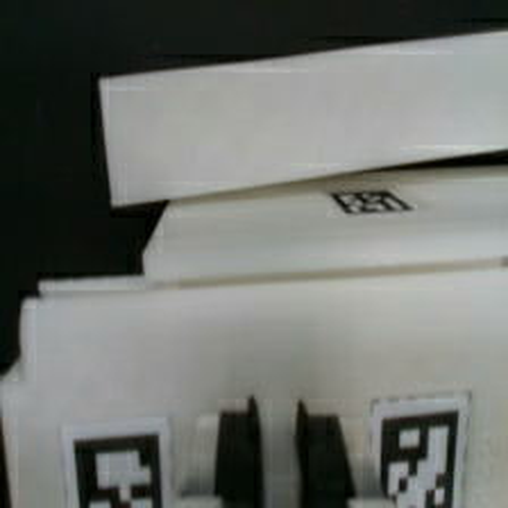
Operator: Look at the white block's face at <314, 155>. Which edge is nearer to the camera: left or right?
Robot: Left.
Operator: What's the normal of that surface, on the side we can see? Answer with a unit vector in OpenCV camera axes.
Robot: (0.09, 0.23, -0.97)
